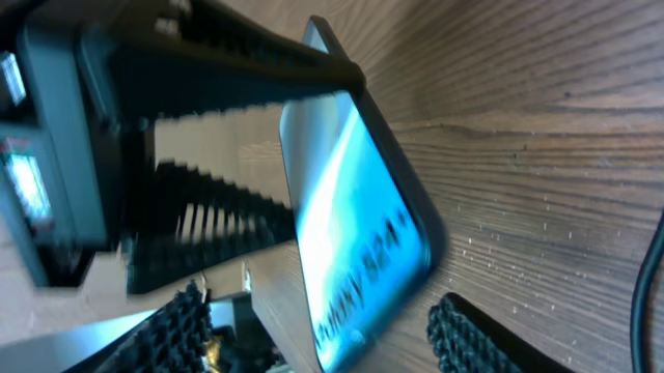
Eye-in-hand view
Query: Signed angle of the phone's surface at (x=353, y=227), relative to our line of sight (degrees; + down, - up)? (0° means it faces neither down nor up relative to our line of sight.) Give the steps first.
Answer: Normal (right, down, forward): [-0.91, -0.08, -0.41]
Result: -3
